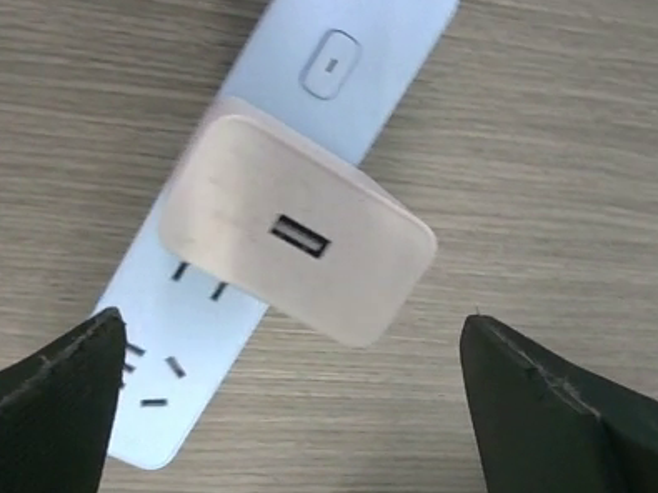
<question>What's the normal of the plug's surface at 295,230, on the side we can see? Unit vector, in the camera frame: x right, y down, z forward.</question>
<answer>[0.00, 0.24, -0.97]</answer>
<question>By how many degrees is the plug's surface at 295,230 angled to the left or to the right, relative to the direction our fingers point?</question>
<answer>2° left</answer>
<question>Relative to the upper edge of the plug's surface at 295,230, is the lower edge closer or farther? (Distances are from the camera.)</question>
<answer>farther</answer>
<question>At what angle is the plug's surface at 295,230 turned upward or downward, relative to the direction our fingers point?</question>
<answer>36° up</answer>
